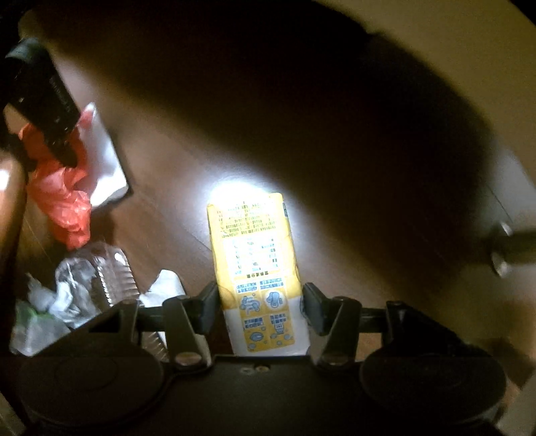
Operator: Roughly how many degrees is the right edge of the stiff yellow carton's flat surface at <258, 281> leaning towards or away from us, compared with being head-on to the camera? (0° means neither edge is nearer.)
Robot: away by 3°
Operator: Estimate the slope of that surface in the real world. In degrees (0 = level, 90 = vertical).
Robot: 3°
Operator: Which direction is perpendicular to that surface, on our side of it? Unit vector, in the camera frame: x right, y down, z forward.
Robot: [0.08, -0.17, -0.98]
